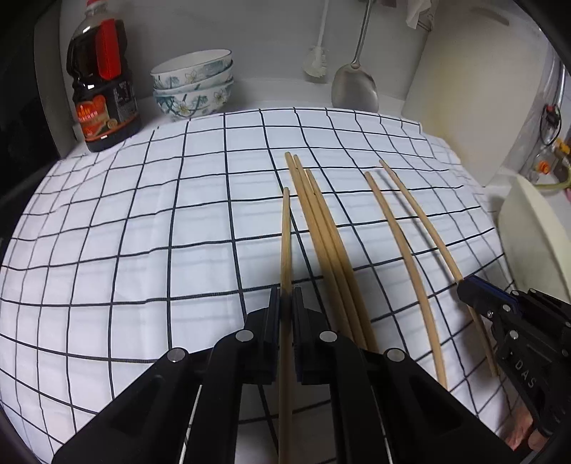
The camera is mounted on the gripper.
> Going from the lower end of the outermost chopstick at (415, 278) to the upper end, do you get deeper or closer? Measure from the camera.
deeper
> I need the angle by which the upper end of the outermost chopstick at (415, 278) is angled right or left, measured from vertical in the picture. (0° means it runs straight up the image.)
left by 19°
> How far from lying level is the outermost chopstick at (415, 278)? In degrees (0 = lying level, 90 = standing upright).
0°
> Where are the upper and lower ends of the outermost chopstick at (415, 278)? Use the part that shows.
(366, 171) and (443, 390)
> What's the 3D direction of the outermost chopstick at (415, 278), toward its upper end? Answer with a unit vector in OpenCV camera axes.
[-0.10, -0.79, 0.60]
